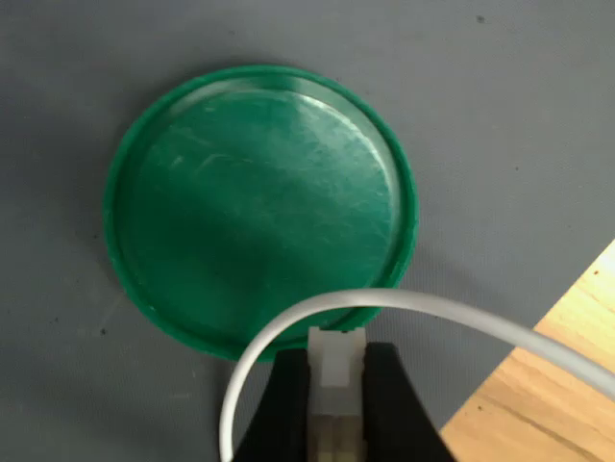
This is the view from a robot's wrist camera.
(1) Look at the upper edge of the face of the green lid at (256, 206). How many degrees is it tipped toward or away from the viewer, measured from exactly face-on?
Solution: Toward the viewer by 18°
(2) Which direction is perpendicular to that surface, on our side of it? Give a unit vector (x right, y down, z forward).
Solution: x=0.05, y=0.35, z=-0.93
